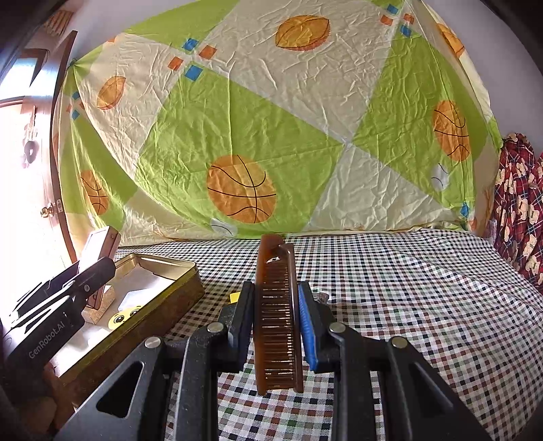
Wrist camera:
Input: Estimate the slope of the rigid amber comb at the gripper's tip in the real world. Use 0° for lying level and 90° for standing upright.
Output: 32 deg
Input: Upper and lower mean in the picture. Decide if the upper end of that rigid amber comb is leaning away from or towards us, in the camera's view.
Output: away
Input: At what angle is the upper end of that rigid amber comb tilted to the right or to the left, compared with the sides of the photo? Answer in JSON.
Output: {"direction": "left", "degrees": 1}
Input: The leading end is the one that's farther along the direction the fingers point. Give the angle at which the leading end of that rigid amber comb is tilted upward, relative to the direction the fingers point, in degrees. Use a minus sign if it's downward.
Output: 37
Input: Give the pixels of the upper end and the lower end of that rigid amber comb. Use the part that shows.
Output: (275, 234) and (279, 395)
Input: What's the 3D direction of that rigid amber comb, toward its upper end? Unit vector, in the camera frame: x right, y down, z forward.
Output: [-0.01, -0.75, 0.66]
